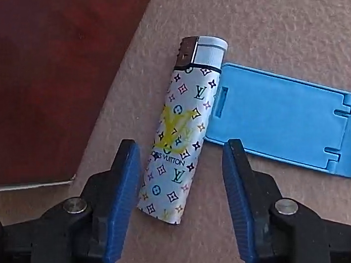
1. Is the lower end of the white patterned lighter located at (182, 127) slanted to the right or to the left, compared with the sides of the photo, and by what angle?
14° to the left.
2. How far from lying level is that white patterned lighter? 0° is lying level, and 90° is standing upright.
1°.
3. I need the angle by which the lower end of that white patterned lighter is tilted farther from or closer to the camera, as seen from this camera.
0°.
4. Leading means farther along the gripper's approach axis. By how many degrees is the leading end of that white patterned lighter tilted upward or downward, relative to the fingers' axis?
64° upward.
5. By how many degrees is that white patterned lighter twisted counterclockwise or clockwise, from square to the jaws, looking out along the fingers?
15° clockwise.
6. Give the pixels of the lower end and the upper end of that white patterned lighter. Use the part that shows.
(159, 220) and (205, 34)
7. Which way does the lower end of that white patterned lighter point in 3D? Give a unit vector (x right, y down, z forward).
x=-0.24, y=0.97, z=0.01
